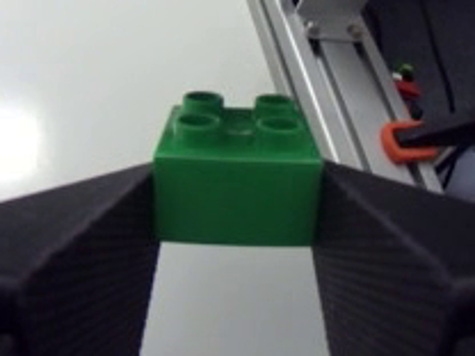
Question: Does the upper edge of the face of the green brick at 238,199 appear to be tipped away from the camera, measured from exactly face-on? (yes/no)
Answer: No.

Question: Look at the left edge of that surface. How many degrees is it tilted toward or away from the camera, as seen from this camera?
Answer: 0 deg.

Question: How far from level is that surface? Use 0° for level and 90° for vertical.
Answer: 59 deg.

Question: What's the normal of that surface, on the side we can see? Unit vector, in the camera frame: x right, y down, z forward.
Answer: [-0.01, 0.47, -0.88]

